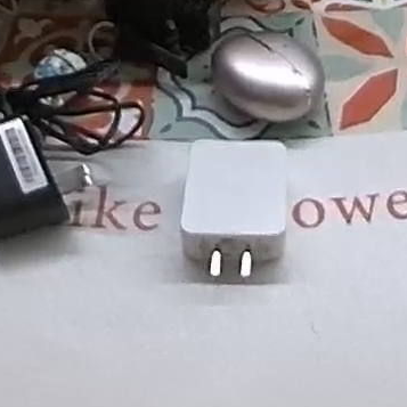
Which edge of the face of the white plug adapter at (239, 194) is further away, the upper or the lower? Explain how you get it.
Normal (right, down, forward): [-0.05, -0.58, -0.81]
Result: upper

